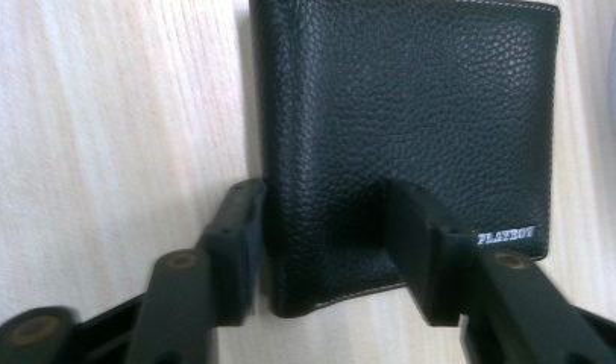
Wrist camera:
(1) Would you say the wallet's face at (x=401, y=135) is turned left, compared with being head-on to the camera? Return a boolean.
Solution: false
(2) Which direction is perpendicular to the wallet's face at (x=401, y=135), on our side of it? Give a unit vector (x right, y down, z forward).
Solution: (0.30, 0.06, -0.95)
